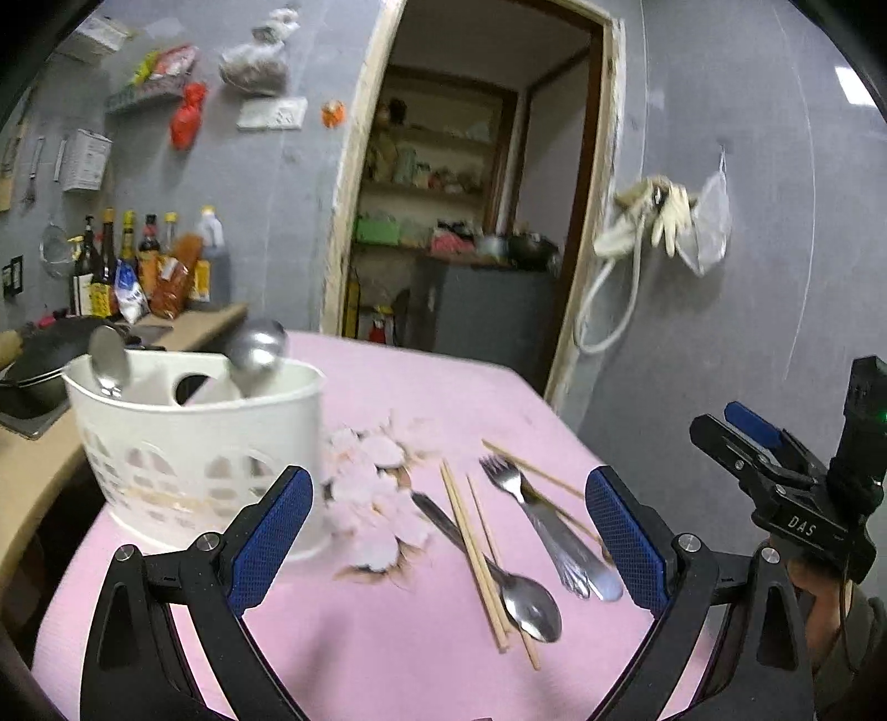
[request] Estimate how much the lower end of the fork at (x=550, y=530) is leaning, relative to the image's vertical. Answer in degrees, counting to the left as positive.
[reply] -38
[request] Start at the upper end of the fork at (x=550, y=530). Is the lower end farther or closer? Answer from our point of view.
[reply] Closer
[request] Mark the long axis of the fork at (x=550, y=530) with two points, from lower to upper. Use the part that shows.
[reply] (x=609, y=606) and (x=490, y=451)
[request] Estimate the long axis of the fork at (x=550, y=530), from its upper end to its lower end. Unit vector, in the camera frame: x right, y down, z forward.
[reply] [0.36, 0.41, -0.84]
